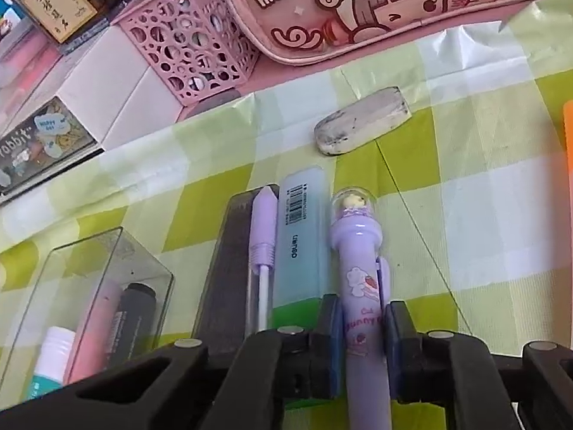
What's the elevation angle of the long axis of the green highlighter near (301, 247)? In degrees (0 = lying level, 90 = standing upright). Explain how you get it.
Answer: Ends: upper (303, 165); lower (301, 329)
Axis, lower to upper (right, down, forward): [0.04, -0.72, 0.69]
Up: [-0.49, -0.60, -0.63]
Result: 1°.
